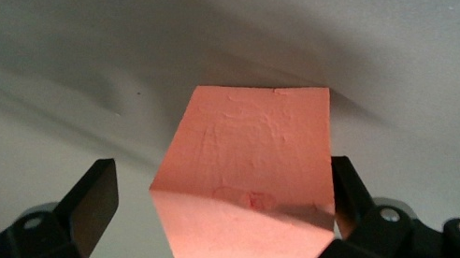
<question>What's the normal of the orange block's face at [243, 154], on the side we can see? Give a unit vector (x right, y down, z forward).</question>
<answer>[-0.11, -0.72, -0.68]</answer>
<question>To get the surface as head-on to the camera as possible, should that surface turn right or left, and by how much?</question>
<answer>Turn it 7 deg right.</answer>
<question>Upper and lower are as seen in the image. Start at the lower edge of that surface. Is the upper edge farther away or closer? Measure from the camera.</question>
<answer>Farther away.</answer>
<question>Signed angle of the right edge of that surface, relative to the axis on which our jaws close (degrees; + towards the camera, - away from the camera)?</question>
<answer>4</answer>
